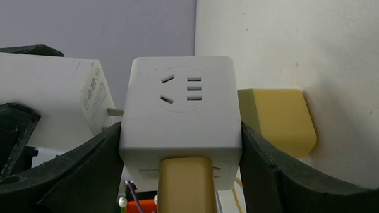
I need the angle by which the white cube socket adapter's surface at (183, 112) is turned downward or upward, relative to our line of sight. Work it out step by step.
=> Normal (right, down, forward): (0.01, -0.56, -0.83)
Result: Up by 33°.
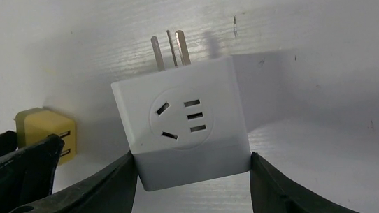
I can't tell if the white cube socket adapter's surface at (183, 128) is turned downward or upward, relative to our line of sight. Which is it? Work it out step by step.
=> Normal (right, down, forward): (-0.04, 0.17, -0.99)
Result: Down.
